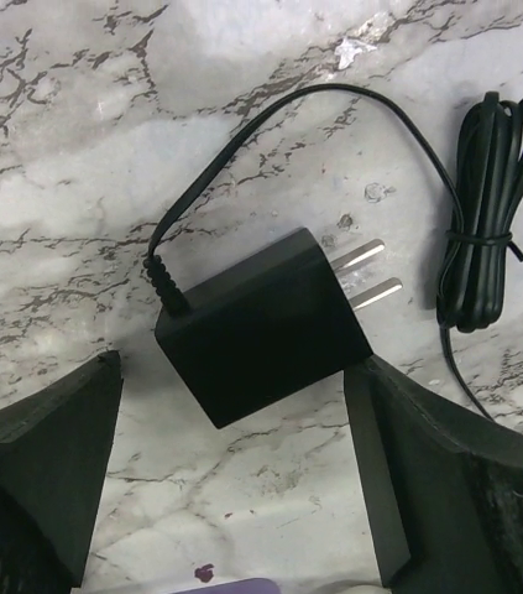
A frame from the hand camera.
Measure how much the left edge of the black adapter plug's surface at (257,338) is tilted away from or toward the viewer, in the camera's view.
Away by 1°.
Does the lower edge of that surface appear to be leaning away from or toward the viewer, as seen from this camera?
Away.
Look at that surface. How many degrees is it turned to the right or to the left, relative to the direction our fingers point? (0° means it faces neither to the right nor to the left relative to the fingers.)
Left by 1°.
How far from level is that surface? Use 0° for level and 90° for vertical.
6°.
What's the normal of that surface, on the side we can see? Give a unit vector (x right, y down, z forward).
x=-0.01, y=0.38, z=-0.92
